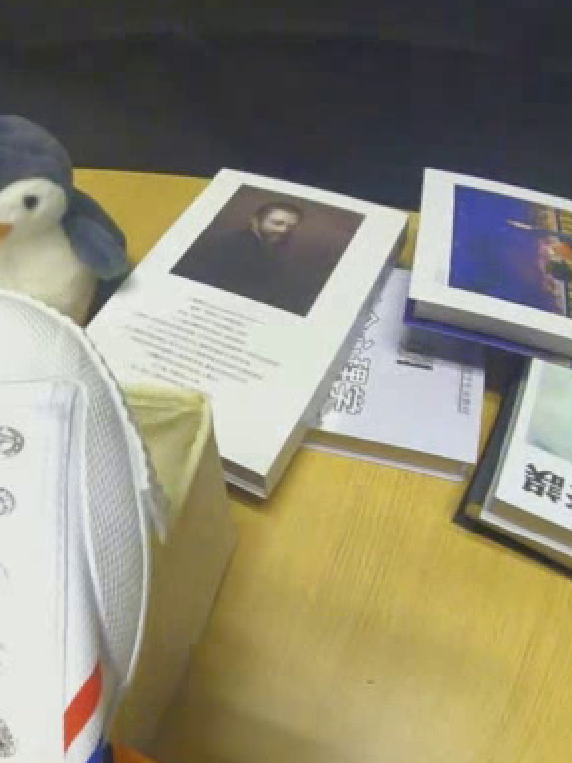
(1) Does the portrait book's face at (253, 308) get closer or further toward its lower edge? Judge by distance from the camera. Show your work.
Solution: Normal (right, down, forward): (-0.03, -0.58, -0.82)
Result: closer
